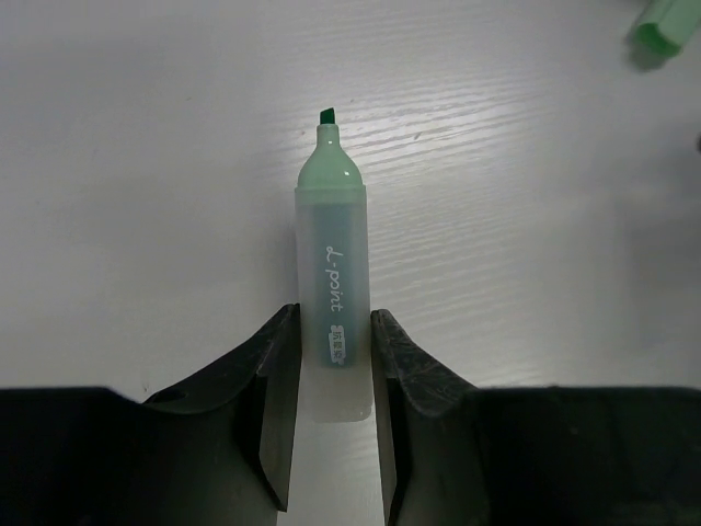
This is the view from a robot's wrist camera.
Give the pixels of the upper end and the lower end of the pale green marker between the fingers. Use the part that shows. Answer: (327,109) and (340,420)
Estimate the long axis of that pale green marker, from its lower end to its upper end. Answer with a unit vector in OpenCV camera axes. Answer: (-0.04, -1.00, -0.03)
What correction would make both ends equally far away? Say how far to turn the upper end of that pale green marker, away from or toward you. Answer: turn it 2 degrees away from me
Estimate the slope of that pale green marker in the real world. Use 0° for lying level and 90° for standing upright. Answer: 4 degrees
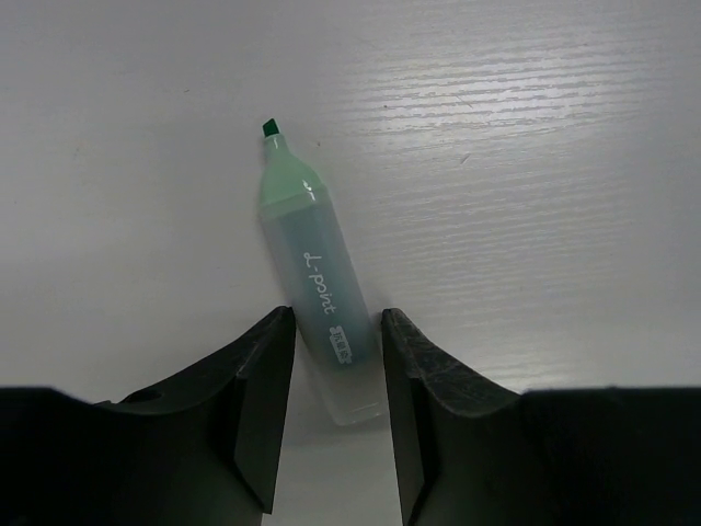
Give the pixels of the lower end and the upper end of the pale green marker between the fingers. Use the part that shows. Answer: (366,419) and (268,120)
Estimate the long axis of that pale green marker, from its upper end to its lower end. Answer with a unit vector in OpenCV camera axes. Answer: (0.31, 0.95, -0.01)
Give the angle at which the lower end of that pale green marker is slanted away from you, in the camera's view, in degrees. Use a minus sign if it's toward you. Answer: -1
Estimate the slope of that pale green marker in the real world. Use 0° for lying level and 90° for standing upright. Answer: 3 degrees
